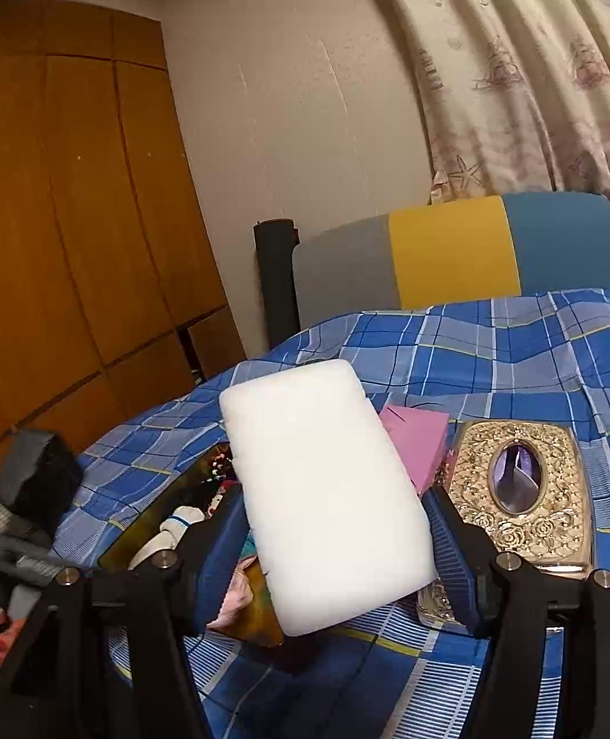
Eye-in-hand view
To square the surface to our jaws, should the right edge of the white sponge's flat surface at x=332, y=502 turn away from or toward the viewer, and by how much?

turn it toward the viewer by 3°

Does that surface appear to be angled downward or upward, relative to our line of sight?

up

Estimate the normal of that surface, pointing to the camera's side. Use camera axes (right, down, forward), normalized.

[-0.02, -0.67, -0.74]

